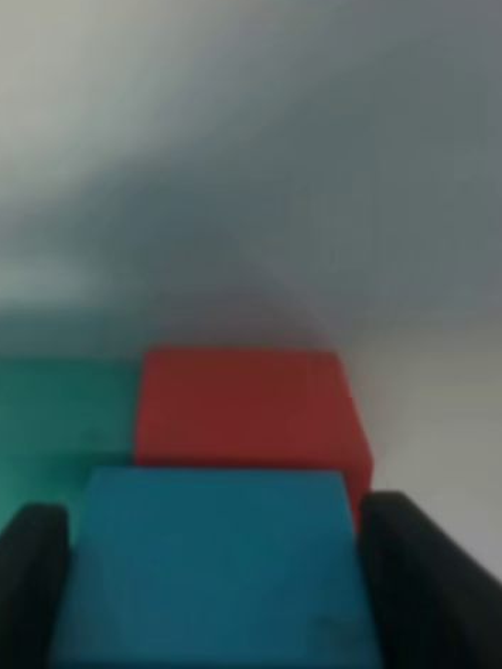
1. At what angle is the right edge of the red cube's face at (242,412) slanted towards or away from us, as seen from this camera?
Away by 7°
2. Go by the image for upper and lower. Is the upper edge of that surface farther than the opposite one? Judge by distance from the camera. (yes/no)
Yes
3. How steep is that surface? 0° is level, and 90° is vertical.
82°
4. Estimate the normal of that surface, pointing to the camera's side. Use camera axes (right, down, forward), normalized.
[0.06, -0.90, -0.43]
